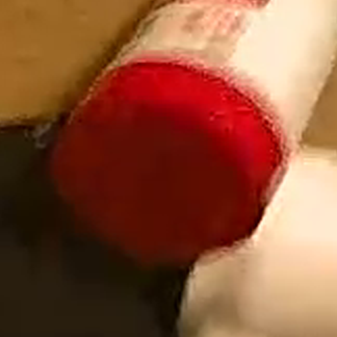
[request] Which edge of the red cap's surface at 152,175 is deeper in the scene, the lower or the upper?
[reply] lower
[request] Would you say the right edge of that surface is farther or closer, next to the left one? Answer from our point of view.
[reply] closer
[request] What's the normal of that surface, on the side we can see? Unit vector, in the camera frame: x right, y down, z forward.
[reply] (-0.30, 0.55, -0.78)
